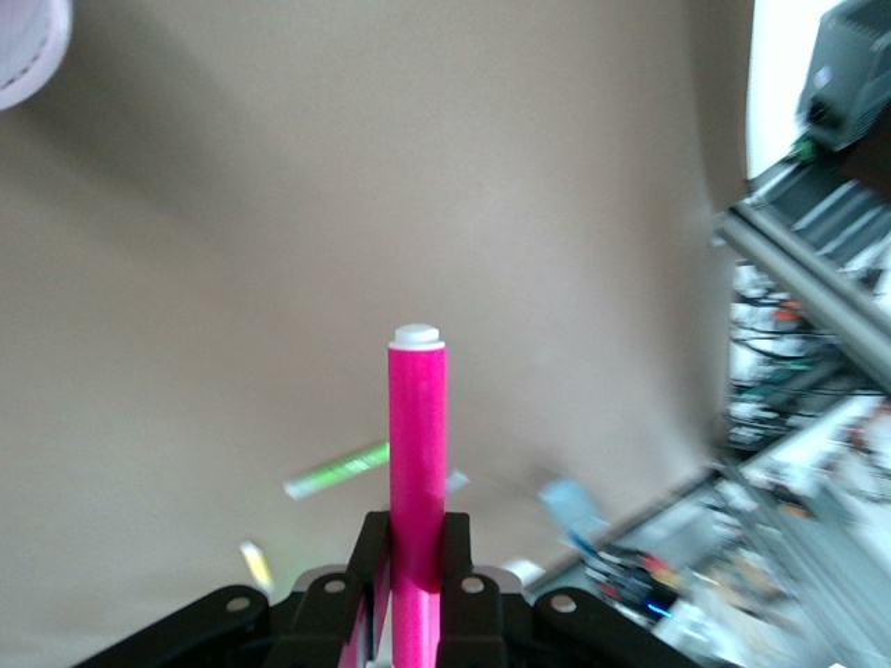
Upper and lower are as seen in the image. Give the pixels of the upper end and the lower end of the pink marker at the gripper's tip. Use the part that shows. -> (416, 324) and (416, 667)
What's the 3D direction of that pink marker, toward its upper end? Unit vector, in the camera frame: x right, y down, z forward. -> [0.01, -0.97, -0.23]
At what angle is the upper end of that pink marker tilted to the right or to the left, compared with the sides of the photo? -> 0 degrees
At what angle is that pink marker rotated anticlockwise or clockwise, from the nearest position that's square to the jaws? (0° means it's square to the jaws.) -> 2 degrees clockwise
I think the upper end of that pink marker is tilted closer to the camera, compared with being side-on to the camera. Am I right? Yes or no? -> yes
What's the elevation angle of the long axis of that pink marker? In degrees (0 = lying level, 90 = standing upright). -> 33 degrees
